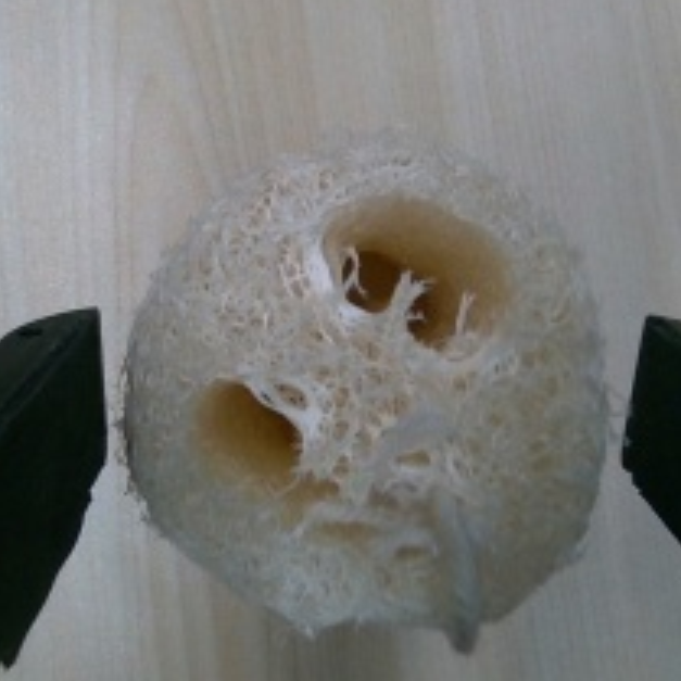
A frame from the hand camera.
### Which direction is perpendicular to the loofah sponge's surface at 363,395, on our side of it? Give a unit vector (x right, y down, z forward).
[-0.05, -0.17, -0.98]

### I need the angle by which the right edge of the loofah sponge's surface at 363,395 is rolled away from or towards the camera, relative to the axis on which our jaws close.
7 degrees towards the camera

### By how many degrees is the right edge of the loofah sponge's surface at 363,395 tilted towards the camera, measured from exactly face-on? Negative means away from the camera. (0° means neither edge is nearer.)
1

